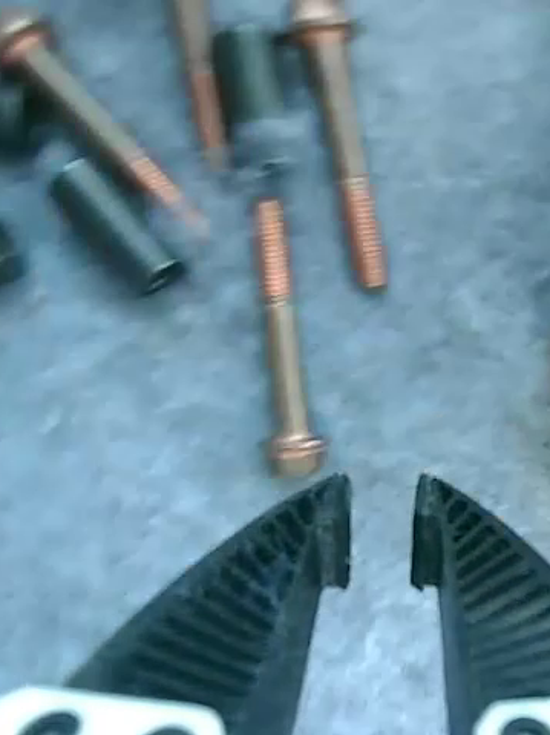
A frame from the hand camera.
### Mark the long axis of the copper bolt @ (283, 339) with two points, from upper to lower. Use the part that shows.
(266, 198) and (298, 476)

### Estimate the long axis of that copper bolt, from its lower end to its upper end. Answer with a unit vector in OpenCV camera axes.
x=-0.11, y=-0.99, z=0.04

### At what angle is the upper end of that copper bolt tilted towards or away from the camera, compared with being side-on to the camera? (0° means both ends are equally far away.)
5° away from the camera

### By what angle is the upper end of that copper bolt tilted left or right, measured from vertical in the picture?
7° left

